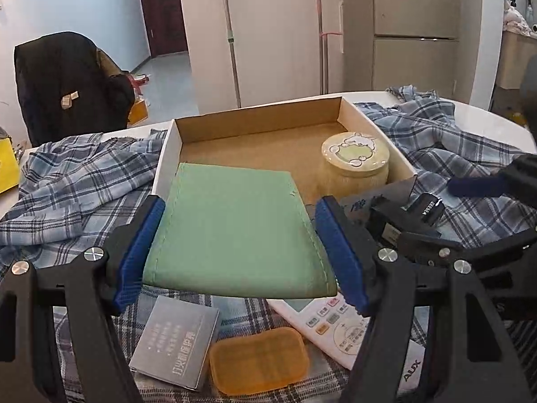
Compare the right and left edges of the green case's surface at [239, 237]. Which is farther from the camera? right
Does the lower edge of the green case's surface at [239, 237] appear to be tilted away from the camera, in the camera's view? nope
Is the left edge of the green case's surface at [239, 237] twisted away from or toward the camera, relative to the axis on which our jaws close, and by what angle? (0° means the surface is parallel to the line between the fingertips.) 8 degrees toward
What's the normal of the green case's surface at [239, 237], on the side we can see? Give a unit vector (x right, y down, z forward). [0.20, -0.80, -0.57]
